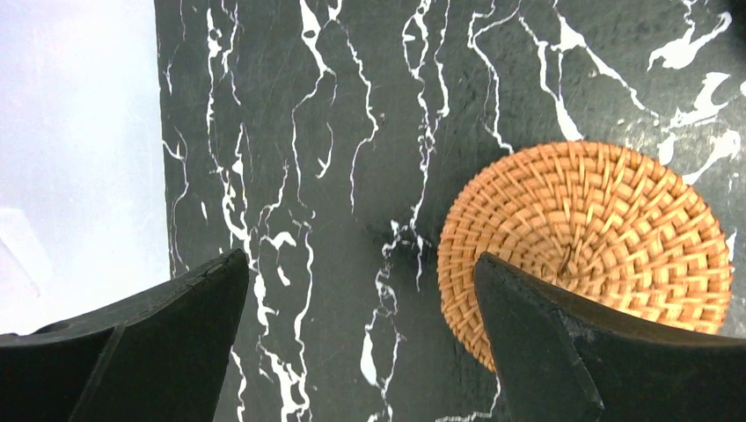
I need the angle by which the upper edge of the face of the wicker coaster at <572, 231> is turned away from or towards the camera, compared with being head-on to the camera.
4 degrees towards the camera

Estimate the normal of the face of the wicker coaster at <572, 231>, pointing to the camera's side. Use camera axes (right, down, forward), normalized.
[-0.46, 0.02, -0.89]

